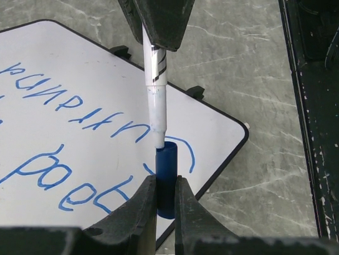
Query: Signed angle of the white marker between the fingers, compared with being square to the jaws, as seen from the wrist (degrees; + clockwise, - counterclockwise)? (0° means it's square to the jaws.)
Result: -3
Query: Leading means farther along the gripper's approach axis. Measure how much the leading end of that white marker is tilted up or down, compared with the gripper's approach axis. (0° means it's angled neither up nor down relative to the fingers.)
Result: up by 59°
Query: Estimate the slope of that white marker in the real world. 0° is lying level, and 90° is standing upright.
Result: 36°
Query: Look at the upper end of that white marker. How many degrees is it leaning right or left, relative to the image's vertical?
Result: left by 4°
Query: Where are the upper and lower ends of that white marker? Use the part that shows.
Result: <152, 24> and <160, 148>
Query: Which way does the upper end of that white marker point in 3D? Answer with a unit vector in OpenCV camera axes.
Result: x=-0.05, y=-0.97, z=-0.26
